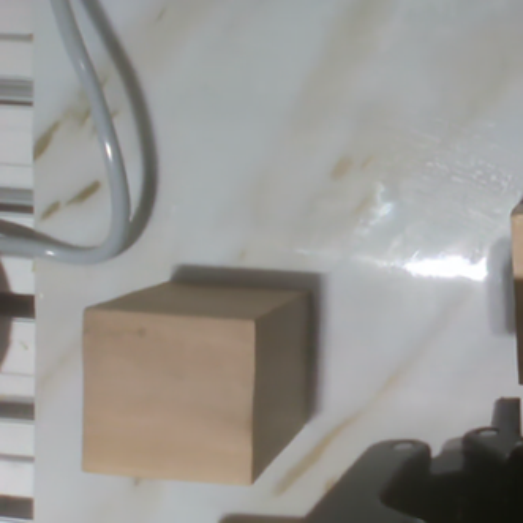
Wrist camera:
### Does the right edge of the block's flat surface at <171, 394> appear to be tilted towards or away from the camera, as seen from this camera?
Towards the camera.

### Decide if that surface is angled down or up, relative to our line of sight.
Down.

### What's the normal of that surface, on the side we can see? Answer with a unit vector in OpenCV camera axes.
[-0.37, 0.11, -0.92]

